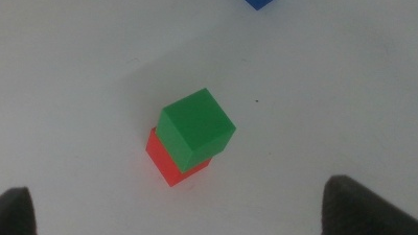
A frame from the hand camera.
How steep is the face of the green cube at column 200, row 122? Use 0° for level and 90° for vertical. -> 5°
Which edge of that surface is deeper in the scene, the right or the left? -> the right edge
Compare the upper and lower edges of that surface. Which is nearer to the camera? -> the lower edge
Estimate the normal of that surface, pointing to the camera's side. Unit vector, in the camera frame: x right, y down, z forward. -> x=0.18, y=-0.42, z=-0.89
